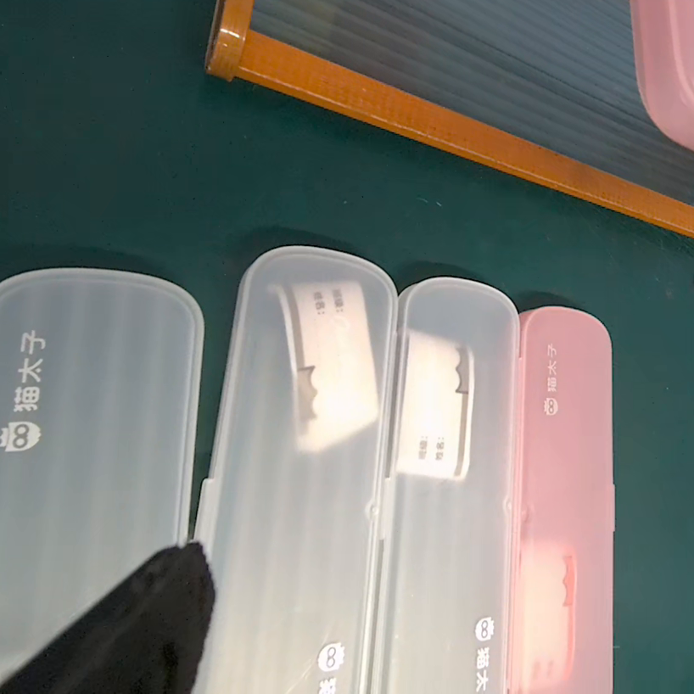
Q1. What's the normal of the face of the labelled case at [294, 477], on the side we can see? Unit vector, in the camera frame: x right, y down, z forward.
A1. [0.34, 0.00, -0.94]

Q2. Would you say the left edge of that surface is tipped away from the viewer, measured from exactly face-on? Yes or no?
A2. no

